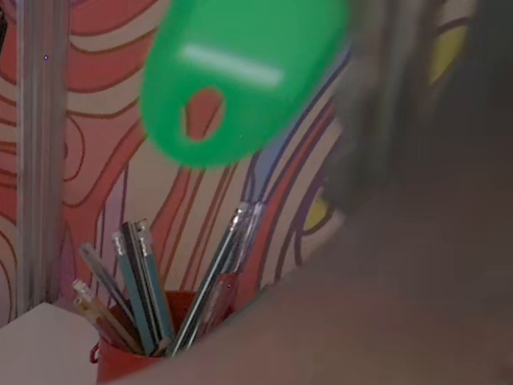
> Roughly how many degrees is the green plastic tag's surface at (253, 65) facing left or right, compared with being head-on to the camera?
31 degrees left
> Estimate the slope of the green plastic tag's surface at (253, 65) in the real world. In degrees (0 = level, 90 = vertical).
84 degrees
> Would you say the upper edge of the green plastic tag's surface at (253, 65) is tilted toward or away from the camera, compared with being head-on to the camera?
toward
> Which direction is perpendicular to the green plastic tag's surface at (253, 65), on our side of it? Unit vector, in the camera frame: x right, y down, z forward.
[-0.50, 0.20, -0.84]
